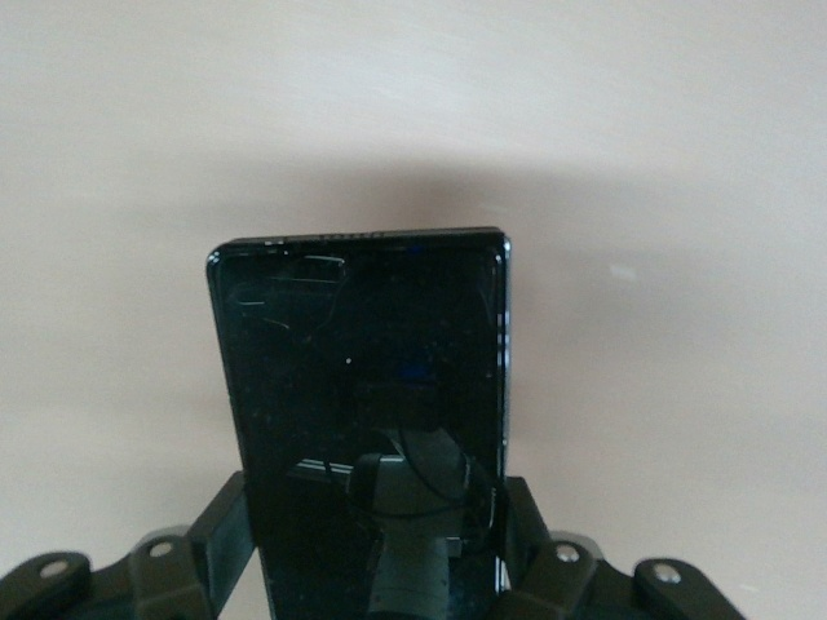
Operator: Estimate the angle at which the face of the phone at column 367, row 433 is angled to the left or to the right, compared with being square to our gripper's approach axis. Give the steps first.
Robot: Normal (right, down, forward): [-0.08, 0.28, -0.96]
Fingers: [0.00, -0.11, 0.99]
Result: 5° to the left.
